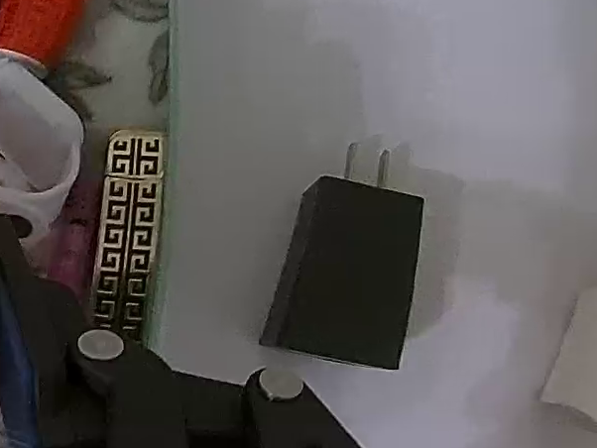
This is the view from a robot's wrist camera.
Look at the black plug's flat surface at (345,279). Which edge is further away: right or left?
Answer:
right
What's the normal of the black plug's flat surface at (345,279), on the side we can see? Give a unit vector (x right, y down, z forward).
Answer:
(0.25, -0.19, -0.95)
